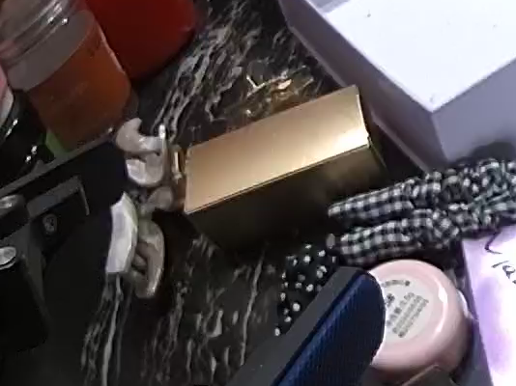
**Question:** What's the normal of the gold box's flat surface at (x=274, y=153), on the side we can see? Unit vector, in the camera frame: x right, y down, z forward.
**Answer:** x=-0.44, y=-0.58, z=-0.69

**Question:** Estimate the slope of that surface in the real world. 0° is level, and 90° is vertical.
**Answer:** 3 degrees

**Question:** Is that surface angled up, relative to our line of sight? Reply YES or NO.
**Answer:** YES

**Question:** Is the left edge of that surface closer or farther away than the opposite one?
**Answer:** farther away

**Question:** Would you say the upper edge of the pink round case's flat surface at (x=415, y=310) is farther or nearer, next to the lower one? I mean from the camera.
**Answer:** farther

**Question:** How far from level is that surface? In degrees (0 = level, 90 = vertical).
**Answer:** 0 degrees

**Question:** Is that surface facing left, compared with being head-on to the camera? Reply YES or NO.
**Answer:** YES

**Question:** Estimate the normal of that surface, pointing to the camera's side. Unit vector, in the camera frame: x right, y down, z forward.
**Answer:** x=-0.44, y=-0.61, z=-0.66

